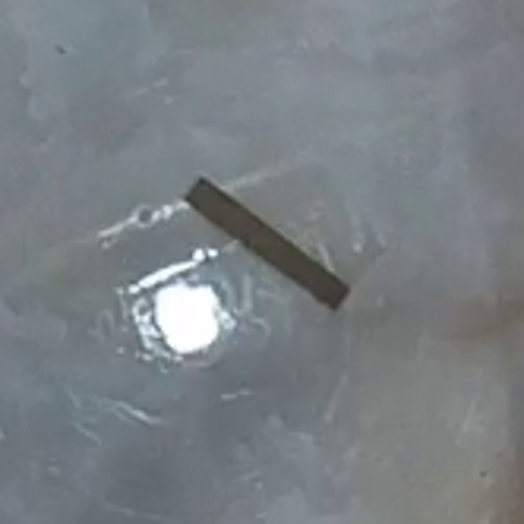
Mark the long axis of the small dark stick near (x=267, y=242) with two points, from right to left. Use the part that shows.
(x=343, y=298) and (x=191, y=186)

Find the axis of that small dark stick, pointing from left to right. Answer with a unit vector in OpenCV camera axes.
x=0.79, y=0.59, z=-0.15

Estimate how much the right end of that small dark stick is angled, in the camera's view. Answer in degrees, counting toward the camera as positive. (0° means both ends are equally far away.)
9

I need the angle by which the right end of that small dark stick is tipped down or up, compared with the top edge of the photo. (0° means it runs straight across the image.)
Down by 36°

